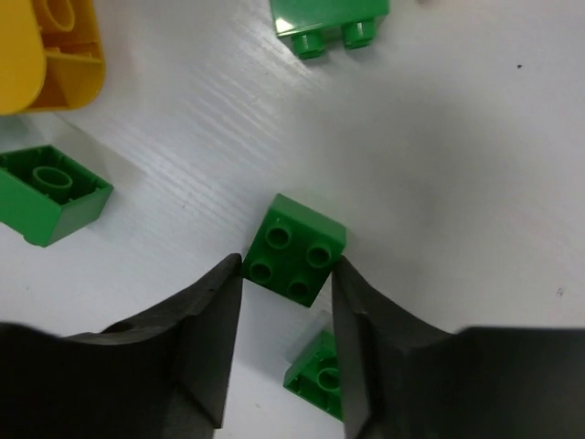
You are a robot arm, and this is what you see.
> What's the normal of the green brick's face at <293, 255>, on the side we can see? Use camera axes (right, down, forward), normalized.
[-0.10, 0.30, -0.95]
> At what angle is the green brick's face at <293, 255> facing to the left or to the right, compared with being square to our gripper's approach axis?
5° left
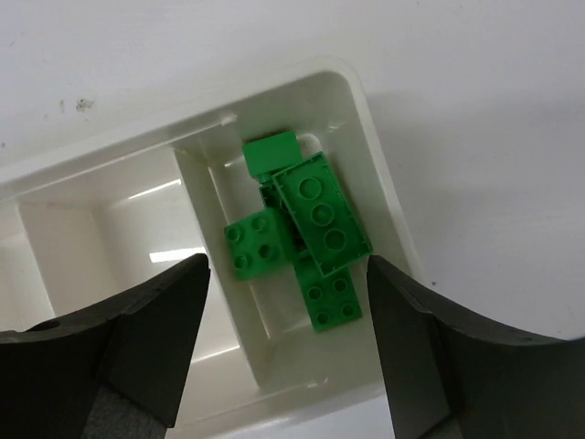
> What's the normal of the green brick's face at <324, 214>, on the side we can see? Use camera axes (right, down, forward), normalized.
[0.05, -0.01, -1.00]
